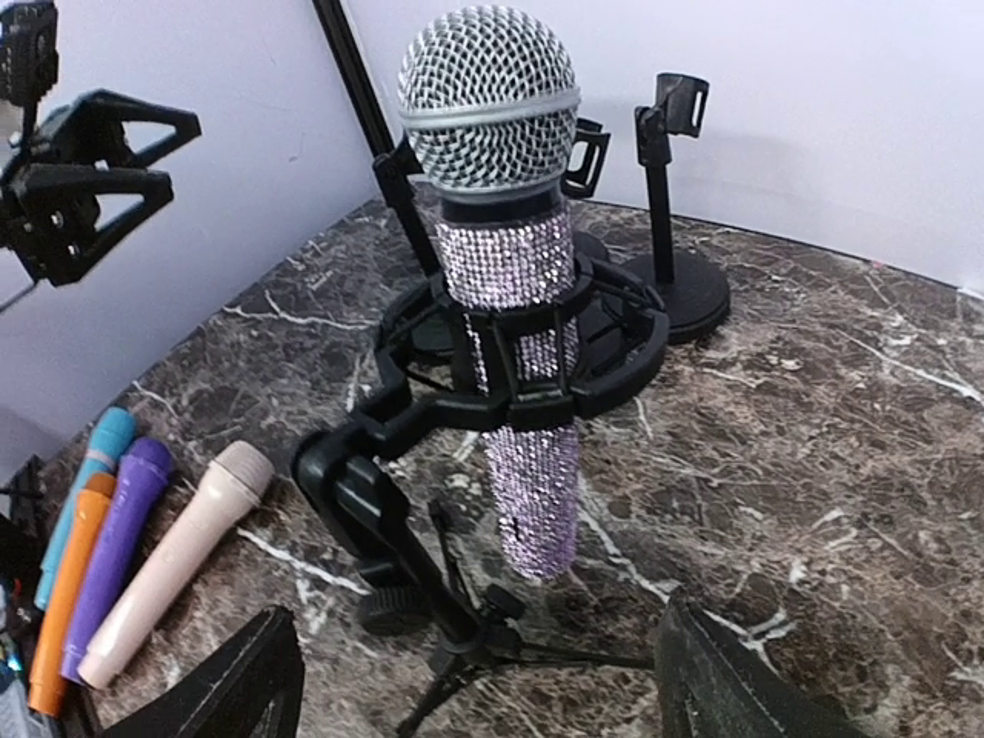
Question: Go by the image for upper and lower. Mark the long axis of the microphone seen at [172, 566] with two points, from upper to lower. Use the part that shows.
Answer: [262, 454] and [85, 682]

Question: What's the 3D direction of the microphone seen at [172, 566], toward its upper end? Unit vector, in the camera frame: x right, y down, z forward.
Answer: (0.51, -0.70, 0.50)

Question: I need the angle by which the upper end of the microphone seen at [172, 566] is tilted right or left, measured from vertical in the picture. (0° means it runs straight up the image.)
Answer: 38 degrees right

